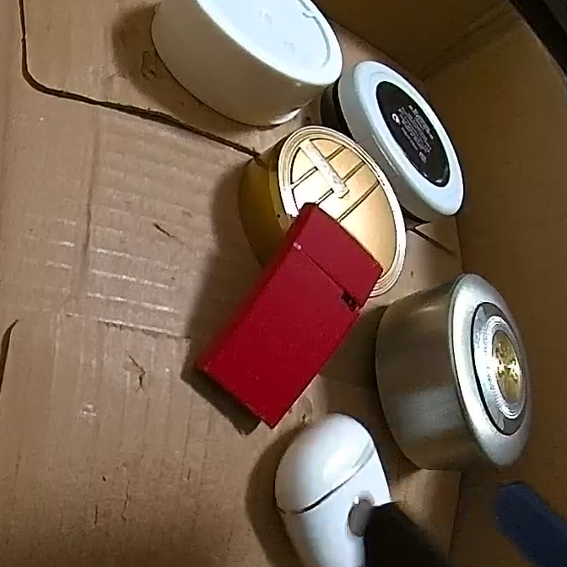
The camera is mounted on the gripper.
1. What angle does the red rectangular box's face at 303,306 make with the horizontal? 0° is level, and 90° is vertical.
24°
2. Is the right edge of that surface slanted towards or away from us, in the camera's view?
away
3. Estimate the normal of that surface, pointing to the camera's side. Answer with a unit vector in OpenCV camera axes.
(0.36, 0.08, -0.93)
